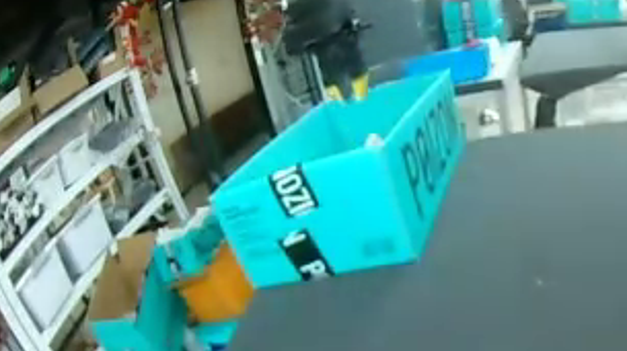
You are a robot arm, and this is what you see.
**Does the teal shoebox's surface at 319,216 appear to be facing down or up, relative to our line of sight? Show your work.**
Normal (right, down, forward): (-0.41, 0.43, -0.81)
Result: Down

